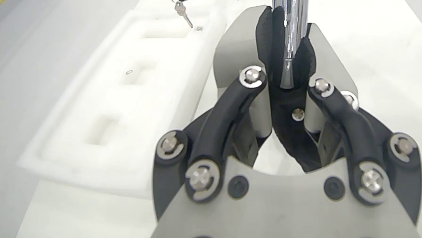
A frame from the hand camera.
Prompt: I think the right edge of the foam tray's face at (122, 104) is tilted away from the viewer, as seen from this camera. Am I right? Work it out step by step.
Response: Normal (right, down, forward): [-0.35, -0.44, -0.82]
Result: no

